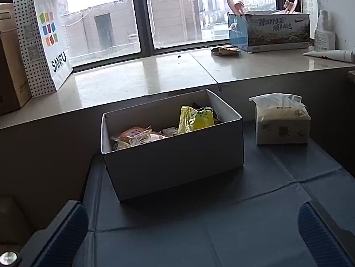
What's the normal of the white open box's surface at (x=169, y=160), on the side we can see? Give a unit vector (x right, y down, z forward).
[0.25, 0.42, -0.87]
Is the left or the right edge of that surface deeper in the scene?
Right.
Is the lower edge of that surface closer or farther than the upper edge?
Farther.
